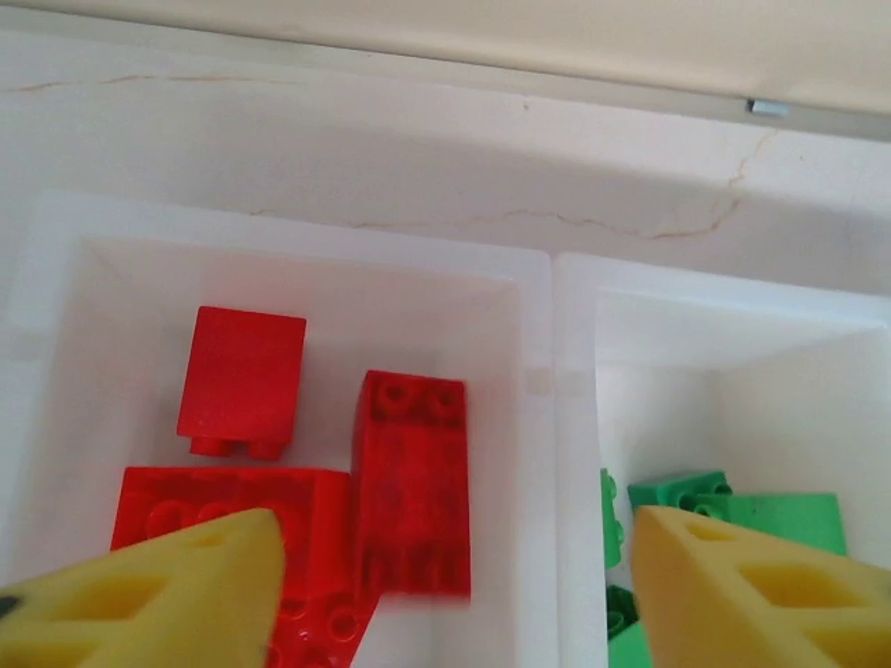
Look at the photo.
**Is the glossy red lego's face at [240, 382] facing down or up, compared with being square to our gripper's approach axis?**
up

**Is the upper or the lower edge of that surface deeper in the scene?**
upper

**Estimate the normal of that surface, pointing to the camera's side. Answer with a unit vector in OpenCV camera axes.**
x=0.27, y=-0.24, z=-0.93

